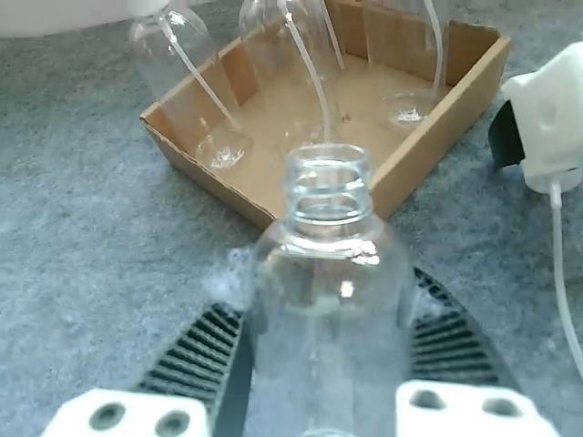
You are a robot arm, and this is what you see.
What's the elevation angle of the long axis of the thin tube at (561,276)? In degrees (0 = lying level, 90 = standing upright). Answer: 2°
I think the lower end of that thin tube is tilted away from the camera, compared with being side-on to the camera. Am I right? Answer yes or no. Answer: no
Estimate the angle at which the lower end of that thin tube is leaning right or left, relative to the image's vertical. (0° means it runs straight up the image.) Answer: 6° right
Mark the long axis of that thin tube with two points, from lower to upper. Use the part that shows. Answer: (572,377) and (550,181)
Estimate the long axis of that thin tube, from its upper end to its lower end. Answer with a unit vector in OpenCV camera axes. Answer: x=-0.21, y=0.84, z=-0.50
